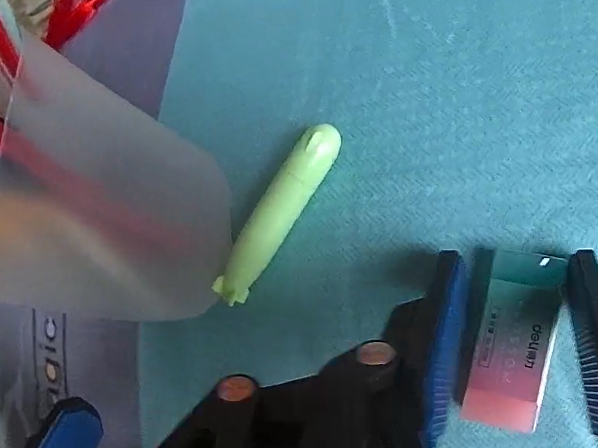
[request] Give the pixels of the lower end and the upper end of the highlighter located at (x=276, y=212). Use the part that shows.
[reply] (x=223, y=299) and (x=334, y=127)
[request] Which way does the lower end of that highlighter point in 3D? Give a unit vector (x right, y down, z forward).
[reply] (-0.55, 0.81, 0.20)
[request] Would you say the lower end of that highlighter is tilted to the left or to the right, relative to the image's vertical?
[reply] left
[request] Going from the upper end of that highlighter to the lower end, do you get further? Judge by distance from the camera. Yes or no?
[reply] yes
